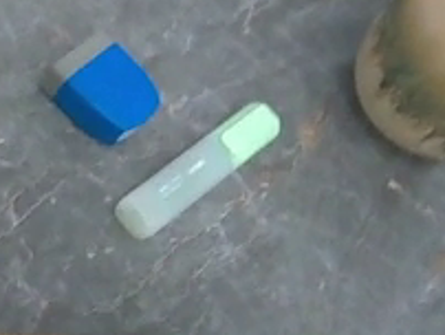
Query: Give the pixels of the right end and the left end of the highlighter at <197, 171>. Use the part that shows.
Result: <275, 112> and <124, 227>
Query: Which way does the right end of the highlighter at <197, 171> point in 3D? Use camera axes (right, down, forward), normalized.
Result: x=0.57, y=-0.47, z=0.68
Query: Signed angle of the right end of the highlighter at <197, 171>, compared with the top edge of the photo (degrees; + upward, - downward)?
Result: 37
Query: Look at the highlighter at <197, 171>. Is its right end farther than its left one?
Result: yes
